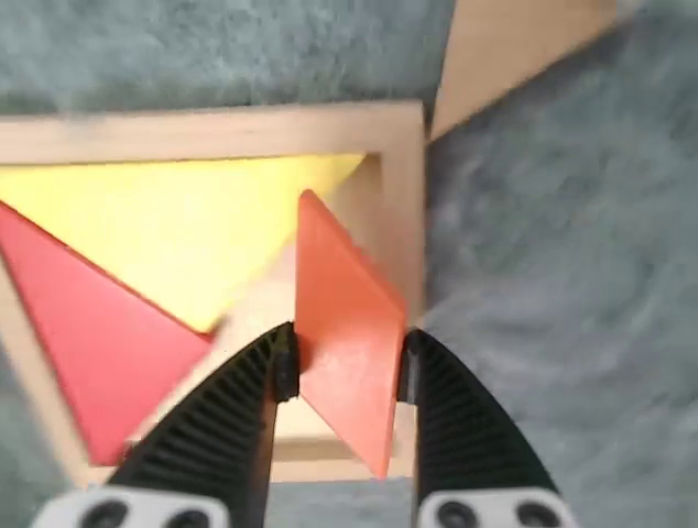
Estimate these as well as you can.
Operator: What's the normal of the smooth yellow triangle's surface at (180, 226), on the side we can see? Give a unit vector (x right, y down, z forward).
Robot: [-0.03, 0.49, -0.87]
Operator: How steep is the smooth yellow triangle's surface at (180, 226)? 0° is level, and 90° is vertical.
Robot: 1 degree
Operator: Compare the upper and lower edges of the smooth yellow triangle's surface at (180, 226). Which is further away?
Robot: lower
